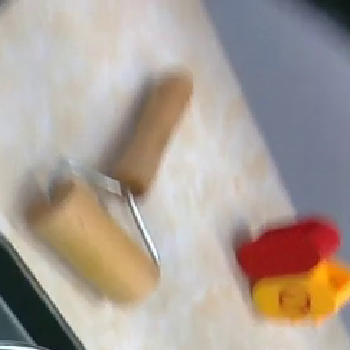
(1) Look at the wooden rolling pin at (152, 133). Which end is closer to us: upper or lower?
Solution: lower
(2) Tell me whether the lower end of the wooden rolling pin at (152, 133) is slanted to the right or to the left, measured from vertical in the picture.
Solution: left
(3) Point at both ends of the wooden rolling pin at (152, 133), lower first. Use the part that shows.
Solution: (125, 191) and (182, 70)
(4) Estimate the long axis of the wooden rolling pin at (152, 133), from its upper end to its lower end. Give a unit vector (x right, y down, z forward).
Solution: [-0.26, 0.71, -0.65]
